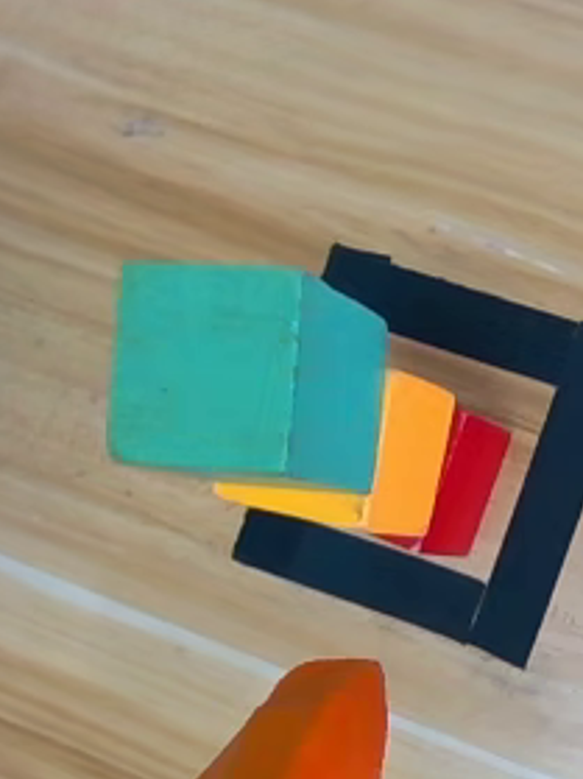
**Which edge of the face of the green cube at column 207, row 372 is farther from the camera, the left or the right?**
the left edge

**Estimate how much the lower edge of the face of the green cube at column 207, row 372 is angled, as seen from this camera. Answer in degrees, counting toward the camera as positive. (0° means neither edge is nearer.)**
11

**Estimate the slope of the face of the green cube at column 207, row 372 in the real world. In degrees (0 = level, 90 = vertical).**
1°

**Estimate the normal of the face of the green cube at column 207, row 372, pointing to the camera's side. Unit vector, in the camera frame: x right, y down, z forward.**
(-0.47, -0.16, -0.87)

